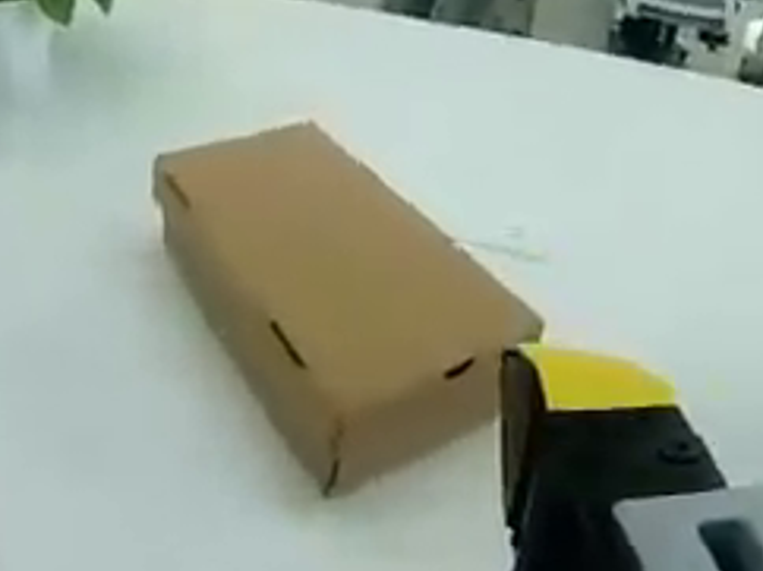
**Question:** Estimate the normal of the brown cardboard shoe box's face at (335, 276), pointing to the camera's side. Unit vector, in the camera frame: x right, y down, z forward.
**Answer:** [0.14, -0.75, -0.65]

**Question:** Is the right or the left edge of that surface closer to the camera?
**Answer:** Left.

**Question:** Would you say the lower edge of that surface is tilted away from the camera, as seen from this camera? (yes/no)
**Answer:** No.

